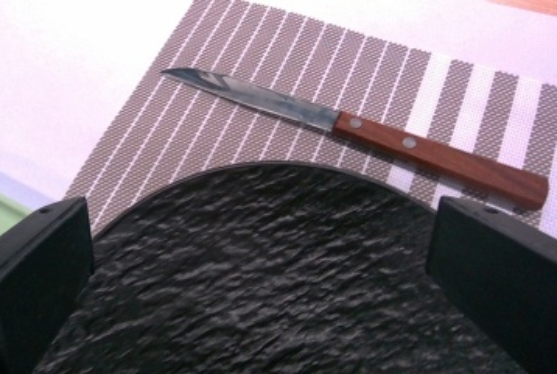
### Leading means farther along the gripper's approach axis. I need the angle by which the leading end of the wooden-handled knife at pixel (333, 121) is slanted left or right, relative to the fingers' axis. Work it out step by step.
Ends: left (164, 65); right (549, 194)
Axis, right to left (right, down, forward): (-0.90, -0.38, 0.20)
Fingers: (-0.15, -0.31, 0.94)
Result: left by 63 degrees

